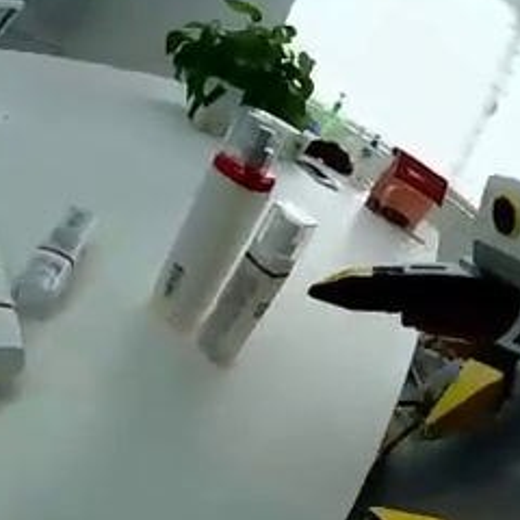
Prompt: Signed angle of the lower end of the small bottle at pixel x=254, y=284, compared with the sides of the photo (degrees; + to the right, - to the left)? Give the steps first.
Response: Ends: lower x=209, y=358; upper x=296, y=208
Result: -30

